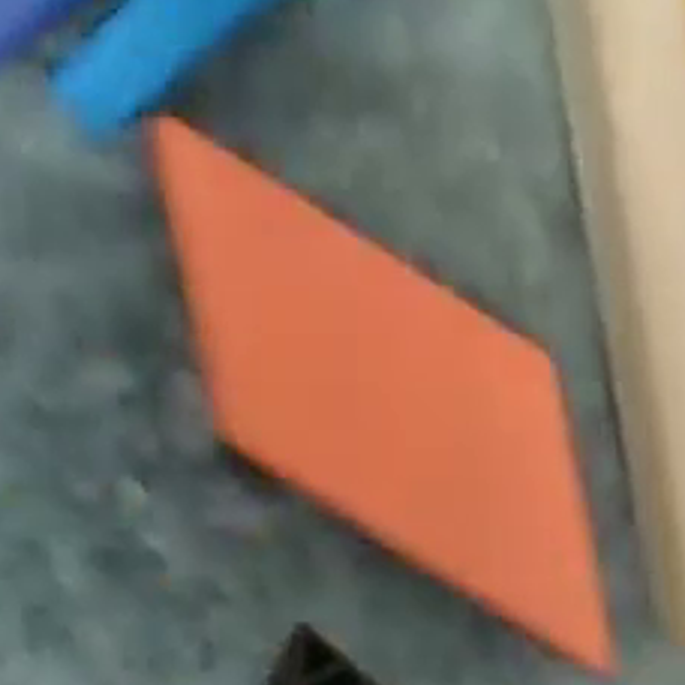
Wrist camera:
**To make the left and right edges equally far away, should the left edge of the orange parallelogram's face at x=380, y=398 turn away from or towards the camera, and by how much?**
turn it away from the camera by 18 degrees

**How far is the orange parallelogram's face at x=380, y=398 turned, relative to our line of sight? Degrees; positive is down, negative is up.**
-1

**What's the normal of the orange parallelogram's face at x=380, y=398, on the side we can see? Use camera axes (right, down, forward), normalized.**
(0.29, -0.06, -0.96)

